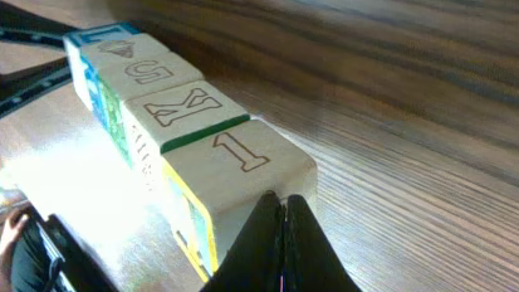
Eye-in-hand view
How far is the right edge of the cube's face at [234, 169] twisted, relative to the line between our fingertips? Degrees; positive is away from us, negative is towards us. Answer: -3
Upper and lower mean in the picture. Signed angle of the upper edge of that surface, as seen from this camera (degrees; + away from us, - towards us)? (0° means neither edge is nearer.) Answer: 49
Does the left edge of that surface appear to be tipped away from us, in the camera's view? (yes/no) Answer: yes
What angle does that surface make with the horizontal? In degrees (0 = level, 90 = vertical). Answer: 86 degrees
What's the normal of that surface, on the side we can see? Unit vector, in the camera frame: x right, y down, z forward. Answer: x=-0.07, y=-0.79, z=-0.61
